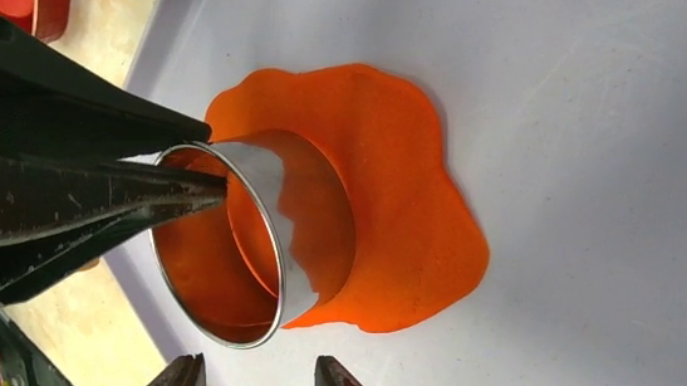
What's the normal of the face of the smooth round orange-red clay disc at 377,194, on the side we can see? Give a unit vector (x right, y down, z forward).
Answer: (-0.60, 0.20, -0.77)
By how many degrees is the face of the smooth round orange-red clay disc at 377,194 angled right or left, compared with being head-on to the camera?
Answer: 34° left
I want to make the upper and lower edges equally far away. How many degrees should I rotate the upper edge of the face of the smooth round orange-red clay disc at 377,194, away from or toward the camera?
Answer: Turn it 14° away from the camera
